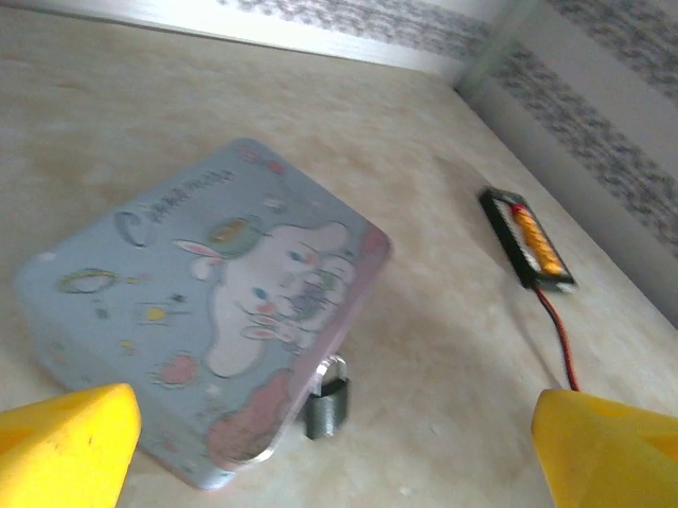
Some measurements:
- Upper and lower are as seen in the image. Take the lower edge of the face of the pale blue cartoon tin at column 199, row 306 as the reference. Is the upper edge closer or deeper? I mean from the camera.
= deeper
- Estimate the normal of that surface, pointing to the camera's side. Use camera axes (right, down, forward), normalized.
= [0.42, -0.59, -0.68]
